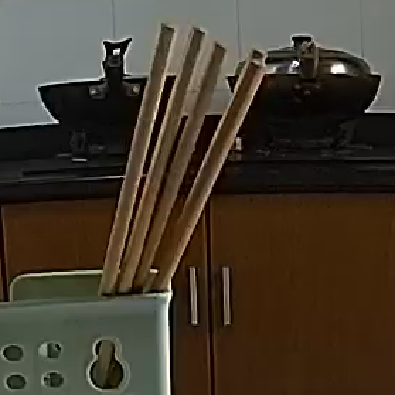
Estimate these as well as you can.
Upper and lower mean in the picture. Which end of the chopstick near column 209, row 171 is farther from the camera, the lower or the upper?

Lower.

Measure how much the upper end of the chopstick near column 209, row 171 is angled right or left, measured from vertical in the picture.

25° right.

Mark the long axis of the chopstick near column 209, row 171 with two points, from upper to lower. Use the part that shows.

column 263, row 54 and column 155, row 289

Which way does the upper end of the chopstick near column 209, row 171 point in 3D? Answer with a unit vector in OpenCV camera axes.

(0.38, -0.84, -0.38)

